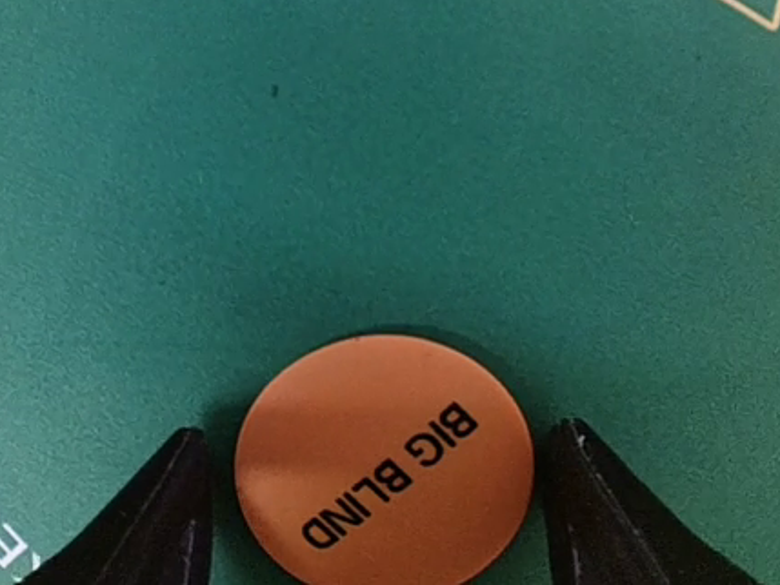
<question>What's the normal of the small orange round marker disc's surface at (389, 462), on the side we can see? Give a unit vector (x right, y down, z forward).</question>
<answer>(0.01, 0.07, -1.00)</answer>
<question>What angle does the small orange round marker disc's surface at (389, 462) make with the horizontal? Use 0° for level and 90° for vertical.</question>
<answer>2°.</answer>
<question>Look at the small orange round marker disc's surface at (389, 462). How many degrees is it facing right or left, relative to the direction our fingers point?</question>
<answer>Left by 1°.</answer>
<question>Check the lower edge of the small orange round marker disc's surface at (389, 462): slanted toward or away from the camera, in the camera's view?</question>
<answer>Away.</answer>
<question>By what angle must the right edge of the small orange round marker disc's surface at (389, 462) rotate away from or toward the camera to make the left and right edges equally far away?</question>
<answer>Turn it toward the camera by 1°.</answer>
